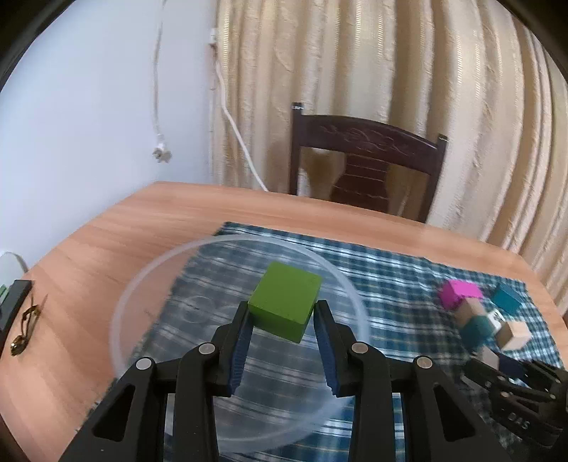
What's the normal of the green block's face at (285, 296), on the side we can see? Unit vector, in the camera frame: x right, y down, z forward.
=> (0.04, -0.69, -0.73)
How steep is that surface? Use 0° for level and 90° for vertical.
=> 17°
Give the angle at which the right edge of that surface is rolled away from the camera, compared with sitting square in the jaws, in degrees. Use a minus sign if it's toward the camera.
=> 2
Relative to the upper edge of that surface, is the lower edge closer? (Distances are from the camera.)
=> Yes
